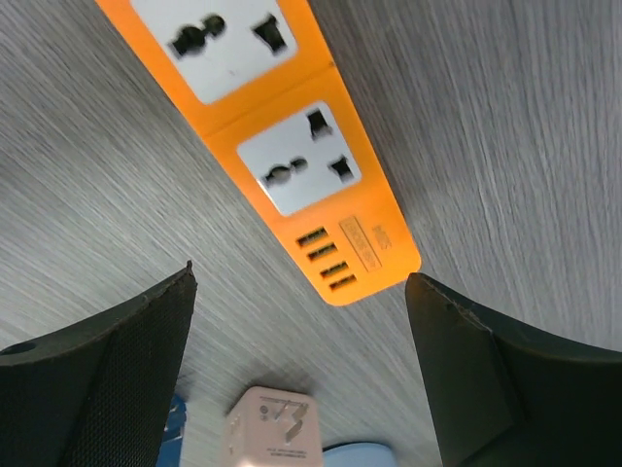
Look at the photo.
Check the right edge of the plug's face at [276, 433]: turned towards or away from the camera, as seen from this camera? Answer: away
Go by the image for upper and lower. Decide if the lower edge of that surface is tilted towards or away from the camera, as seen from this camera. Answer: towards
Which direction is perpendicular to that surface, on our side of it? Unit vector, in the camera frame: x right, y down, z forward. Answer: x=0.46, y=-0.74, z=-0.49
